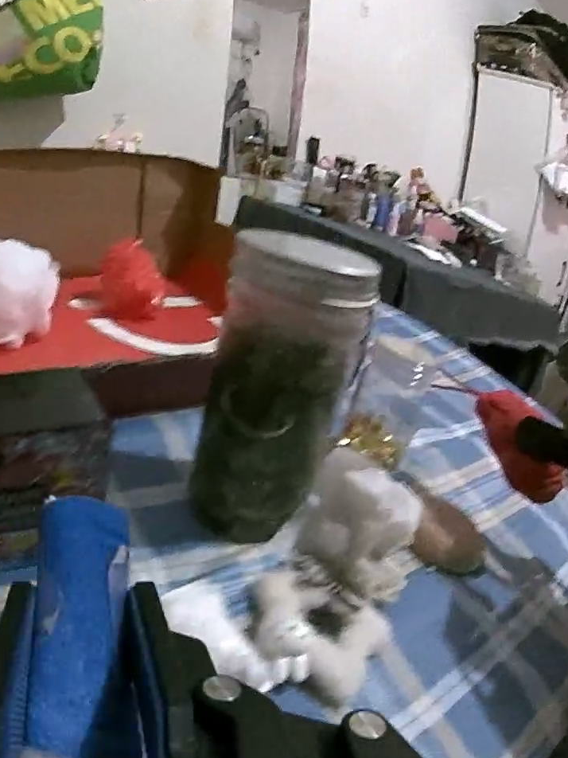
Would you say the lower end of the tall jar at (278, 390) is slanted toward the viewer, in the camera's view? Nope
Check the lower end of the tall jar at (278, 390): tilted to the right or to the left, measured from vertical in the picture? Left
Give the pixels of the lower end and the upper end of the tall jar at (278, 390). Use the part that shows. (231, 540) and (313, 238)
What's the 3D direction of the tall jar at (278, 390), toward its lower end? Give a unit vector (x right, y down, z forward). [-0.26, 0.88, 0.40]
